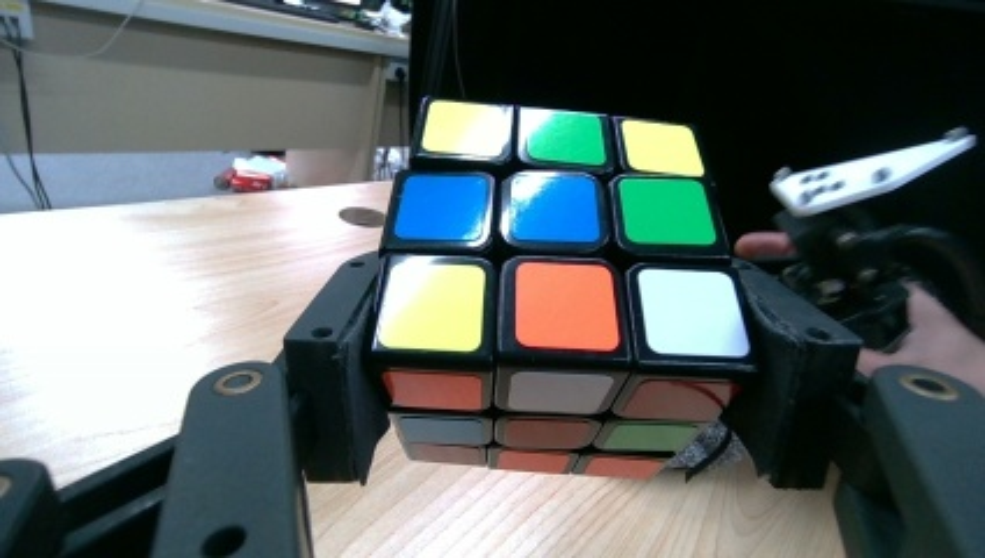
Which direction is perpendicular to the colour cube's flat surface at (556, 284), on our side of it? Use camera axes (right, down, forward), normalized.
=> (-0.01, -0.55, -0.83)
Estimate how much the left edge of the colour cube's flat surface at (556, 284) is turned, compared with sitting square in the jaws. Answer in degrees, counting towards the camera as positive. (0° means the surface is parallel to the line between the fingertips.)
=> -1
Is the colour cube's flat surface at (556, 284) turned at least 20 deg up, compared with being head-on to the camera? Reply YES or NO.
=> YES
